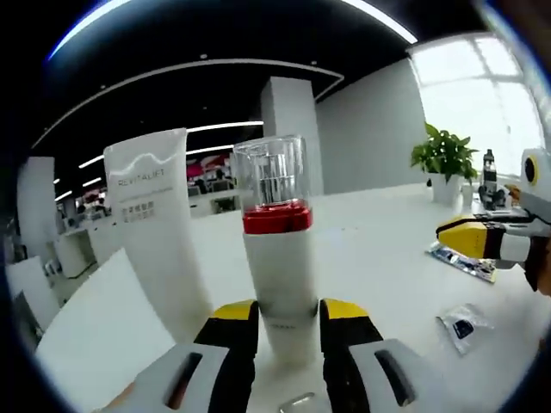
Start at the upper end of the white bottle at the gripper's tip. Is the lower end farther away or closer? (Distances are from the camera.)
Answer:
Farther away
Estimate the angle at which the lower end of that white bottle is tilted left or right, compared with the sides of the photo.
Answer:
Right by 7°
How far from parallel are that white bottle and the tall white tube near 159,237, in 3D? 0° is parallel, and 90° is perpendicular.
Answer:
3°
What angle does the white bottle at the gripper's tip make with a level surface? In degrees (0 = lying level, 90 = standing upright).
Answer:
88°
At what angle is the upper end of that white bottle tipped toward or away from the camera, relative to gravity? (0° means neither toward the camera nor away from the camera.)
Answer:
Away by 2°
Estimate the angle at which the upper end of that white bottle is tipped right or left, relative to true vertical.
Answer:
Right by 1°
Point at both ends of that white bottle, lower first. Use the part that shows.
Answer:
295,365 and 269,137
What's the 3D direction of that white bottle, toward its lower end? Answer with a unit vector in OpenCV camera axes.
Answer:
[0.11, 0.99, 0.13]
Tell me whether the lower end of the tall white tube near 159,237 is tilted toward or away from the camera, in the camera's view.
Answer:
Away
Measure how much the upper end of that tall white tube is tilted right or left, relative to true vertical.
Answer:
Right by 5°
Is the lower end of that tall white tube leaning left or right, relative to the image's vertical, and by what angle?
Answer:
Right by 11°
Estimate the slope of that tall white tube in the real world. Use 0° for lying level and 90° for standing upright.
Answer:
85°
